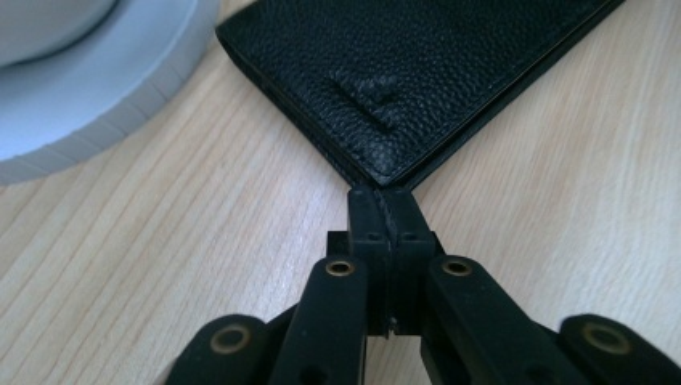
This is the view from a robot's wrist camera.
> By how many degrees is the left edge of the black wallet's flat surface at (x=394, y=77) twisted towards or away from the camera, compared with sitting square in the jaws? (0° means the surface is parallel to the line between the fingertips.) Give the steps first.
Normal (right, down, forward): x=-0.01, y=-0.31, z=-0.95
Line between the fingertips: x=1.00, y=0.00, z=0.00
Result: 0 degrees
